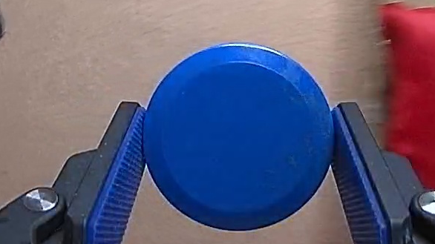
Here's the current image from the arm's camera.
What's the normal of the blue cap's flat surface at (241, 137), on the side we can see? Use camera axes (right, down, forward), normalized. (-0.15, 0.08, -0.99)
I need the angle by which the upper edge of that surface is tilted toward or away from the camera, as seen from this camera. 7° toward the camera
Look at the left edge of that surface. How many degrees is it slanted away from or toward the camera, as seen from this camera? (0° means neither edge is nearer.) 6° away from the camera
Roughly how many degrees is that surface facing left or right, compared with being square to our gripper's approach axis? 7° left
